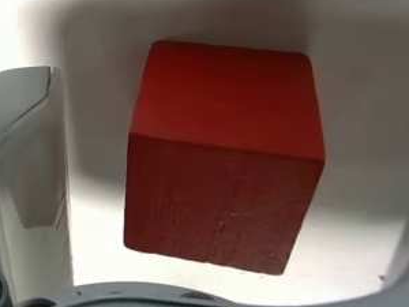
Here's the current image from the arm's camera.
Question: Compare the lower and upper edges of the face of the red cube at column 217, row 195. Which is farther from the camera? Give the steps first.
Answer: Normal (right, down, forward): x=-0.05, y=0.63, z=-0.78
Result: lower

